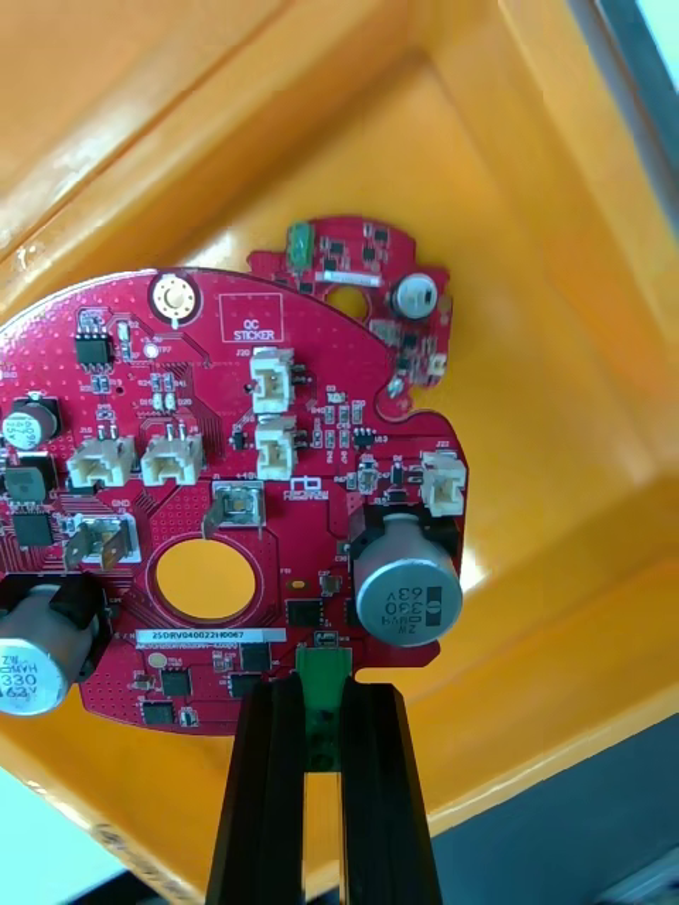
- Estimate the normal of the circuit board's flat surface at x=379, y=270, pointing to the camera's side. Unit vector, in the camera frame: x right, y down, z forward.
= x=0.05, y=0.18, z=-0.98
